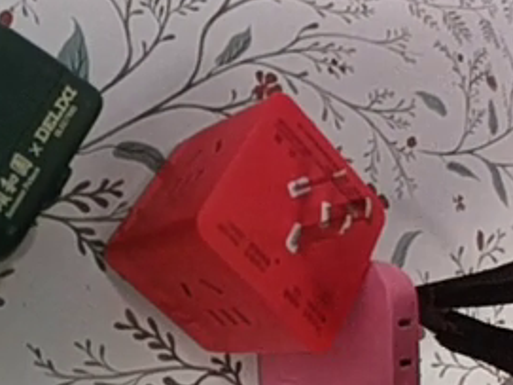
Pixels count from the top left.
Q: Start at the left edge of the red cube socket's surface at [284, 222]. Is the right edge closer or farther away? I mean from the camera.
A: farther away
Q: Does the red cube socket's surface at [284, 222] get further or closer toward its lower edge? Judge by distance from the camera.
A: closer
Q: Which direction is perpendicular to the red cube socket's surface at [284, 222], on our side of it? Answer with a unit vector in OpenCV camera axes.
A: x=0.62, y=-0.21, z=-0.75
